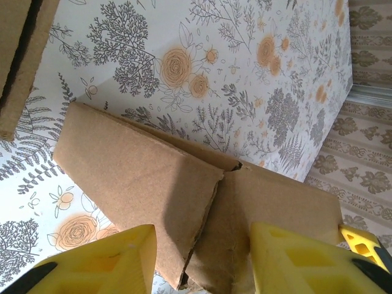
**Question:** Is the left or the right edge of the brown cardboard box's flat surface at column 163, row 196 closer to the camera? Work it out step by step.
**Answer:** Normal (right, down, forward): [-0.63, -0.11, -0.77]
Result: the right edge

